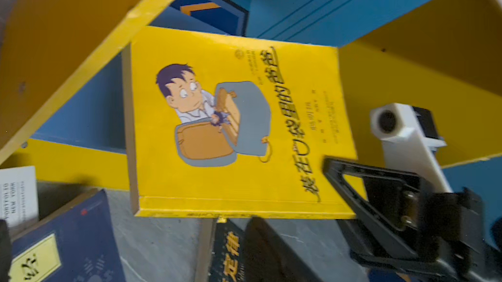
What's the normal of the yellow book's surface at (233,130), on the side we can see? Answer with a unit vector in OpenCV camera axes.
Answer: x=0.54, y=-0.29, z=-0.79
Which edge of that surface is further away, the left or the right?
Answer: Right.
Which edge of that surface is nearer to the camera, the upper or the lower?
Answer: Lower.
